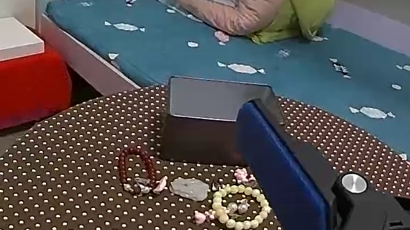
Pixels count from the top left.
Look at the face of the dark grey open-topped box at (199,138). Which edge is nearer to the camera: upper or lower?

the upper edge

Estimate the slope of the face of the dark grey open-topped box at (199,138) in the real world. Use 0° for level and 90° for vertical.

90°

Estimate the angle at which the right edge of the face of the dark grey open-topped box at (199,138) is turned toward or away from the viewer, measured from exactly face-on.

away from the viewer by 4°

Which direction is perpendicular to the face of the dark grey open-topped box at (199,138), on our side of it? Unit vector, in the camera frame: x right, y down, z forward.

[0.07, 0.56, -0.83]

